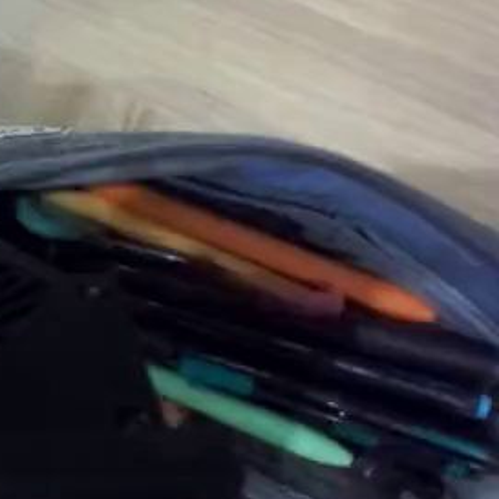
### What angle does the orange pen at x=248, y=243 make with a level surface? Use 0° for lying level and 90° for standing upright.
0°

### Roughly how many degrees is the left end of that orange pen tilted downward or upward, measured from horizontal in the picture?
up by 22°

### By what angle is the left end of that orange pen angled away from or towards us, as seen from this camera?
towards by 2°

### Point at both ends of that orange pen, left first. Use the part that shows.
x=94, y=182 and x=436, y=317

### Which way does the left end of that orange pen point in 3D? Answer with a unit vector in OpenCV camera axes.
x=-0.92, y=-0.39, z=-0.04

